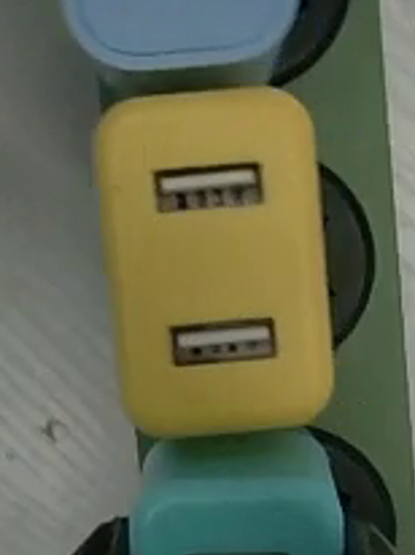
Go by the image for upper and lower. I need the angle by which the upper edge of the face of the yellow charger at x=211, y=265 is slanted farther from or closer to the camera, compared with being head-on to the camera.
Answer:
farther by 1°
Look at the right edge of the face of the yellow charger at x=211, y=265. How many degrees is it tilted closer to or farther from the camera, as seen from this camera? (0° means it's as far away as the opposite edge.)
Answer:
farther by 3°
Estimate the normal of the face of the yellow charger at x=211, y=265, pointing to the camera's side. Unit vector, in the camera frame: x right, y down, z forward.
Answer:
(0.06, 0.00, -1.00)
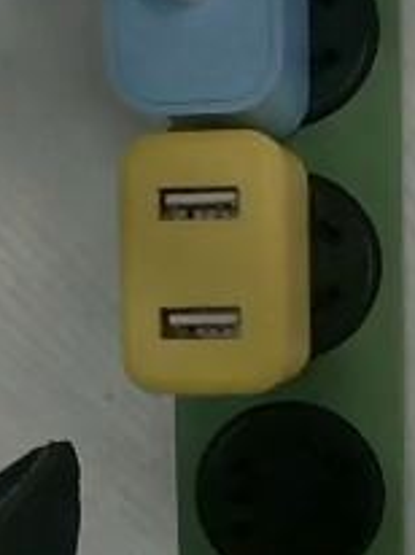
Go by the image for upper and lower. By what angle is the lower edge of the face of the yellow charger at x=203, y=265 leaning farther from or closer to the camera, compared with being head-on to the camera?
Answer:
0°
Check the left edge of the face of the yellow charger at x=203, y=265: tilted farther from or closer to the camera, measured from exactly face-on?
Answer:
farther
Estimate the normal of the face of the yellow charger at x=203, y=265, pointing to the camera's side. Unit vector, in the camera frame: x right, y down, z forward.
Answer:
(-0.15, 0.01, -0.99)
